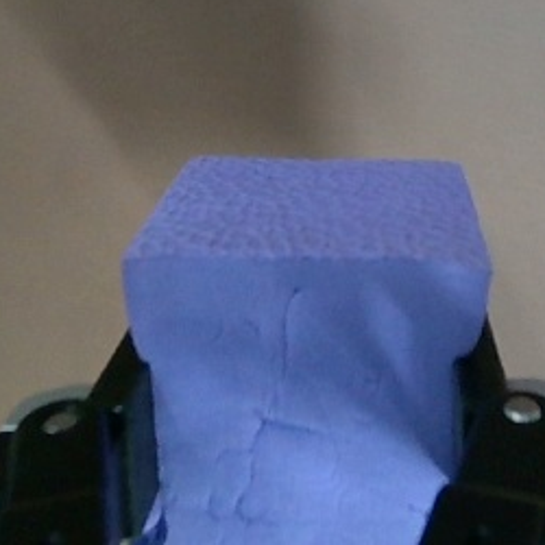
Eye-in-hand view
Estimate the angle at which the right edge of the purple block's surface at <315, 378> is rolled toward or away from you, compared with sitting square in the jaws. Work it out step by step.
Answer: Normal (right, down, forward): x=-0.10, y=0.41, z=-0.90
Line between the fingertips: x=0.99, y=0.00, z=-0.11
Result: 0 deg
